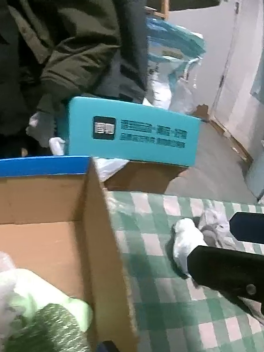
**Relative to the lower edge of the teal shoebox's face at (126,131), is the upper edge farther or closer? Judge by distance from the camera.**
Closer.

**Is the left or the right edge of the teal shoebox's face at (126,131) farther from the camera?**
The right edge.

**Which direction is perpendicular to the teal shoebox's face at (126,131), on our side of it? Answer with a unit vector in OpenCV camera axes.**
x=0.43, y=0.36, z=-0.83

